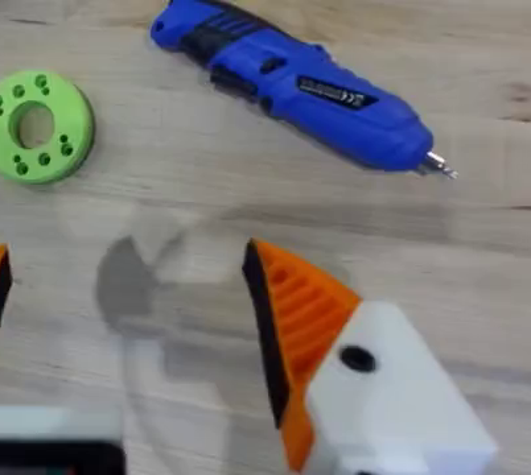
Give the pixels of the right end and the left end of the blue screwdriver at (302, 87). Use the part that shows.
(455, 178) and (162, 5)
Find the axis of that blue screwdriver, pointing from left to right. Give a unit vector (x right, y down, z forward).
x=0.82, y=0.57, z=0.06
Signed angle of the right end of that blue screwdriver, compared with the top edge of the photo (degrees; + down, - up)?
30
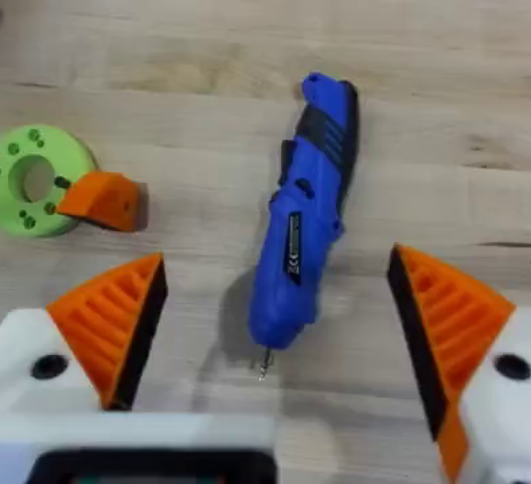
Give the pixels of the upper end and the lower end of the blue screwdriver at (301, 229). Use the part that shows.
(341, 78) and (262, 378)
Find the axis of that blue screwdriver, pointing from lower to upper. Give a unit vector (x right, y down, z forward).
x=0.26, y=-0.96, z=0.13
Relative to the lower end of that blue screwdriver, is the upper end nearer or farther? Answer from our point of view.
farther
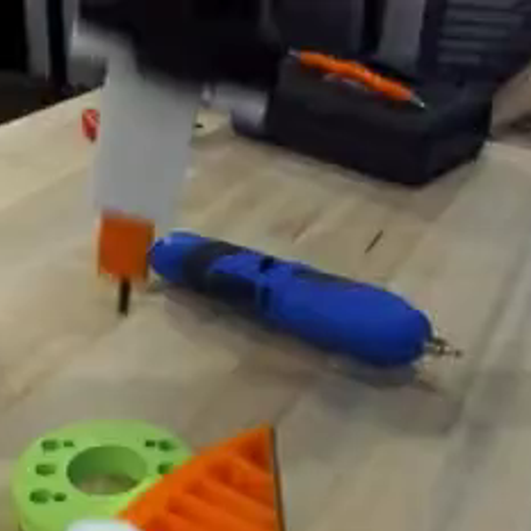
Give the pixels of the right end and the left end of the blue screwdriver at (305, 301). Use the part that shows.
(457, 354) and (152, 248)
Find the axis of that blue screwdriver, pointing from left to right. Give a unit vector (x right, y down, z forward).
x=0.83, y=0.27, z=-0.48
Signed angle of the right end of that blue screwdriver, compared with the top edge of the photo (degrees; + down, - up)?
19
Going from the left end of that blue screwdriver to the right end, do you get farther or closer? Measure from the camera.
closer
